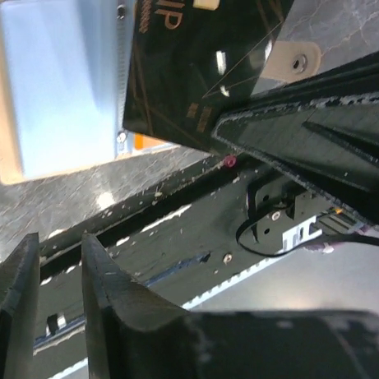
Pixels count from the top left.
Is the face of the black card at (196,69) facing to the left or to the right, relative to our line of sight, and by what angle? 6° left
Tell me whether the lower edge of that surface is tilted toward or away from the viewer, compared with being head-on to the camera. Away
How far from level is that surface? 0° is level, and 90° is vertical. 41°
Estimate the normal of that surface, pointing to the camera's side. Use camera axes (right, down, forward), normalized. (-0.12, 0.65, -0.75)
